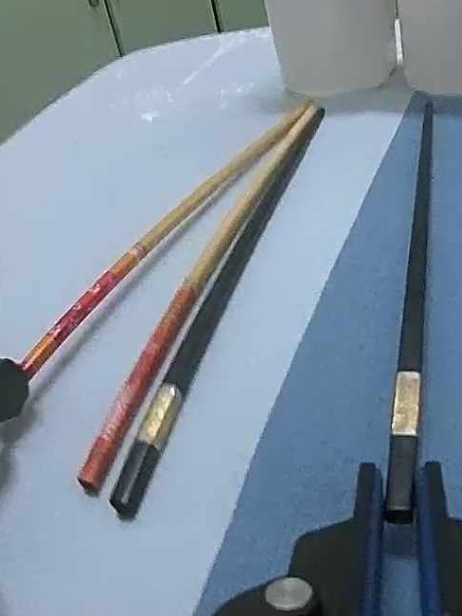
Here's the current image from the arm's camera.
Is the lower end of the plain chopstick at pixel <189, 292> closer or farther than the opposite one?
Closer.
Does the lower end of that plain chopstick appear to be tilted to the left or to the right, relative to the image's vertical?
Left.
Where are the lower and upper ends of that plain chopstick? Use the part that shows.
<83, 488> and <313, 107>
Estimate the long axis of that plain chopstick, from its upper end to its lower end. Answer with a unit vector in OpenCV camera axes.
(-0.36, 0.68, -0.64)
